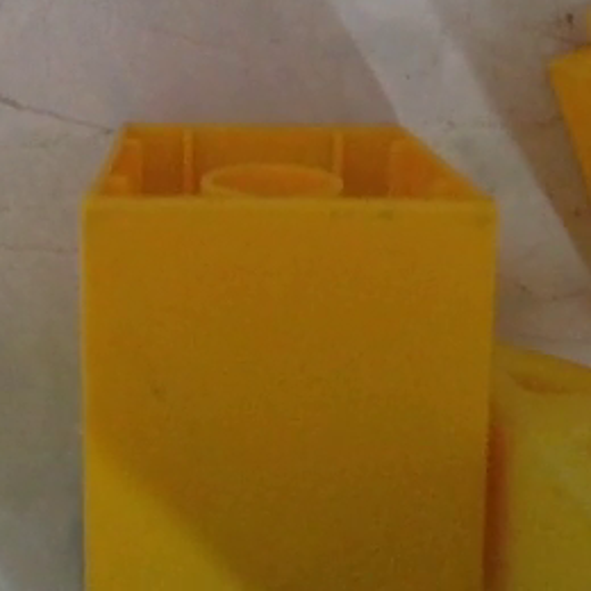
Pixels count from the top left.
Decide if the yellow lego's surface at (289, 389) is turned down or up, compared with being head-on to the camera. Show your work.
Normal (right, down, forward): [0.13, 0.37, -0.92]
Result: down
